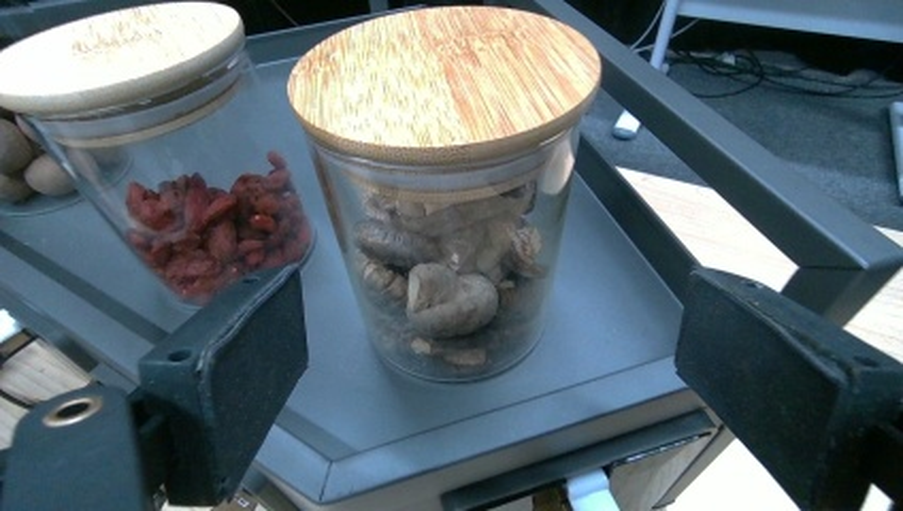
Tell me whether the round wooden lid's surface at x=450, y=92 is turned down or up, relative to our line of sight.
Up
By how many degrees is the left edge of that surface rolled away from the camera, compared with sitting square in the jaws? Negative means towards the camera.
4
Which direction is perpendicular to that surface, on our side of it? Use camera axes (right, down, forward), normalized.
(-0.07, -0.67, -0.74)
